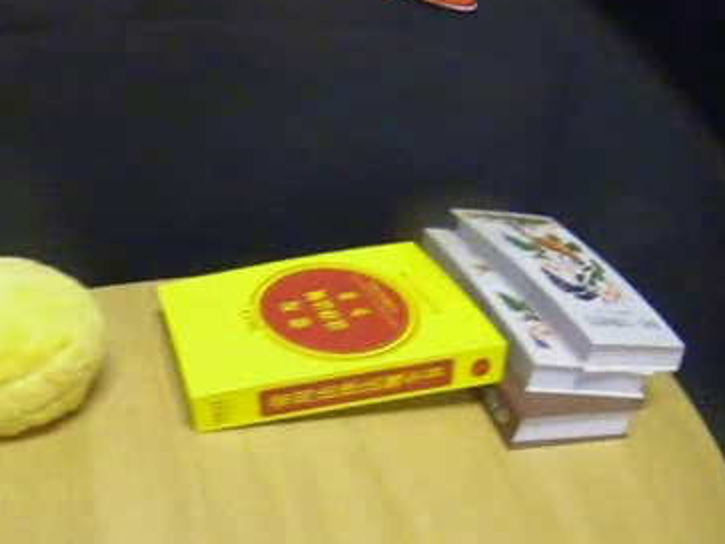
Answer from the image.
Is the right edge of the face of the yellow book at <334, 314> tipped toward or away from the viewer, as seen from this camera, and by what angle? 3 deg toward.
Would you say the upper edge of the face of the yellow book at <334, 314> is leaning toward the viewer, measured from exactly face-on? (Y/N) N
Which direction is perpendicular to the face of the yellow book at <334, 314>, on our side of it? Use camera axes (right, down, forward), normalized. x=-0.02, y=-0.85, z=-0.53
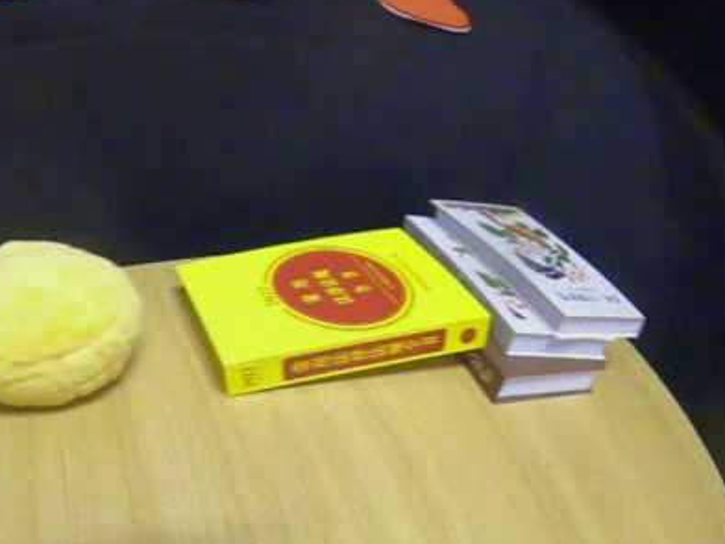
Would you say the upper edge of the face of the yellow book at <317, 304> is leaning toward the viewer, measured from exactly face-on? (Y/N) N
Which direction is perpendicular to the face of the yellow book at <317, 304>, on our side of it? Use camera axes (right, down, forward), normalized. x=0.05, y=-0.83, z=-0.56
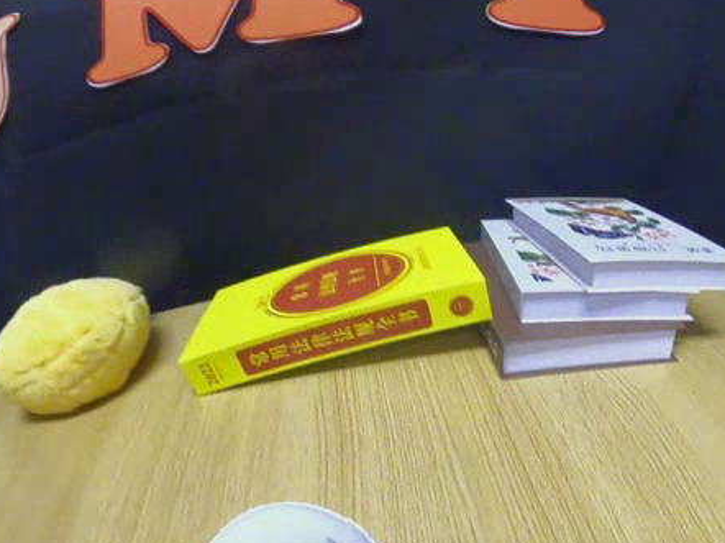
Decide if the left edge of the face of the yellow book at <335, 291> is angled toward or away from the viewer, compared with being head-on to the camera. Away.
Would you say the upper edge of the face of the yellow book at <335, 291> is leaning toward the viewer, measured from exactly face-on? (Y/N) N
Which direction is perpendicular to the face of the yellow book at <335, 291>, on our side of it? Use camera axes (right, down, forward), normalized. x=-0.28, y=-0.89, z=-0.36
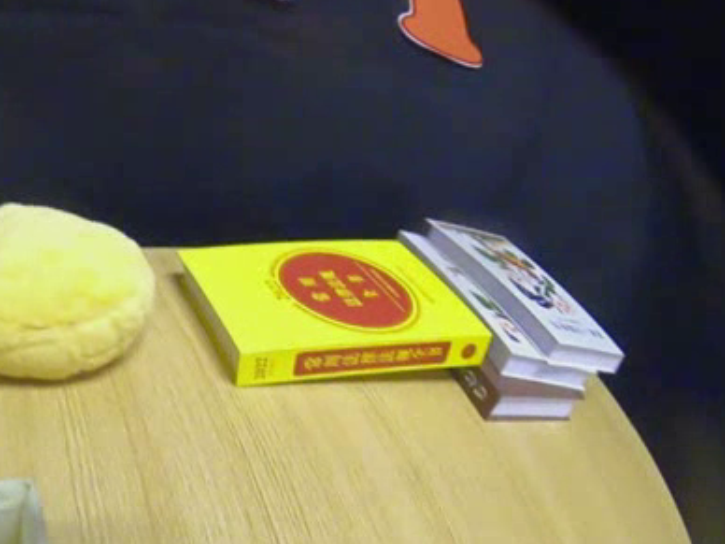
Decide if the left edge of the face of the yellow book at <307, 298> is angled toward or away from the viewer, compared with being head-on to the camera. Toward.
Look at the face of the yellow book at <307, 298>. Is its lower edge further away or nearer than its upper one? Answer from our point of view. Nearer.
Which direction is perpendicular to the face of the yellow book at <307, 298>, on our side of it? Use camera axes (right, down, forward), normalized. x=0.22, y=-0.83, z=-0.51
